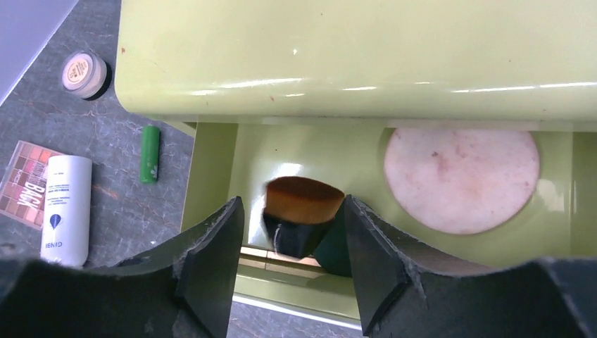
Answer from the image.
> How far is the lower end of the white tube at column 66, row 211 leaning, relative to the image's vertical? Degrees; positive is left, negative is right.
4
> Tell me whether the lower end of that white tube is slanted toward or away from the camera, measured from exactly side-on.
toward the camera
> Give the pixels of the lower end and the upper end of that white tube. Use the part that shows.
column 63, row 268 and column 70, row 155
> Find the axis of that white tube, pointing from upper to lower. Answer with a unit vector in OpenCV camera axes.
x=0.12, y=0.96, z=-0.24
